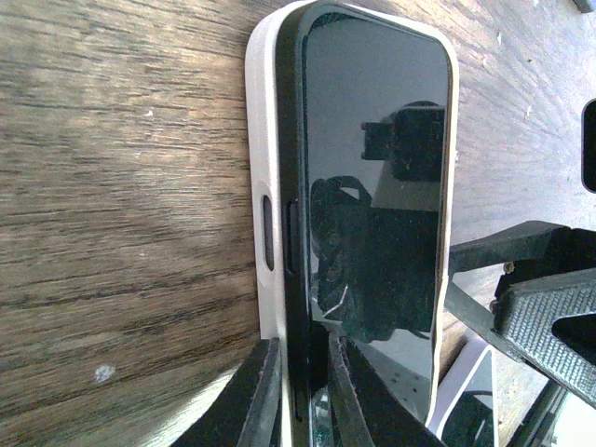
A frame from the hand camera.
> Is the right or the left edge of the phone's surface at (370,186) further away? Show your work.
Normal (right, down, forward): [0.62, 0.14, -0.77]
Result: right
